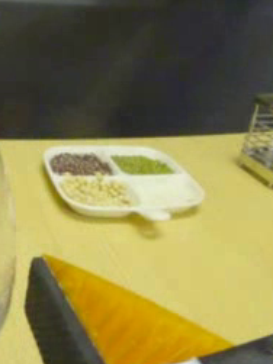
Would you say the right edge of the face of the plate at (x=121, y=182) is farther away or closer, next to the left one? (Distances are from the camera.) Farther away
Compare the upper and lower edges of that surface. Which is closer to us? Lower
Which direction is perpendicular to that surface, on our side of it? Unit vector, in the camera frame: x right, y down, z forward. [0.21, -0.86, -0.46]
